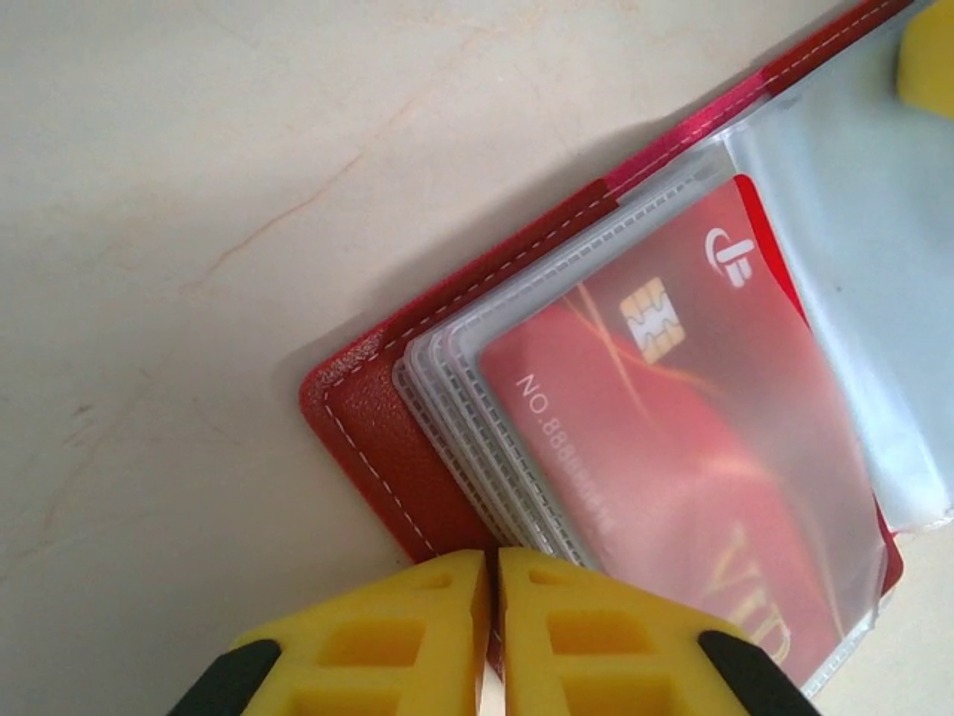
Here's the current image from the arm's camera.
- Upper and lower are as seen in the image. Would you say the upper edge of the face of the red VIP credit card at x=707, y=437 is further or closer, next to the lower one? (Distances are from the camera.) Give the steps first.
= Normal (right, down, forward): (0.38, 0.08, -0.92)
Result: Closer.
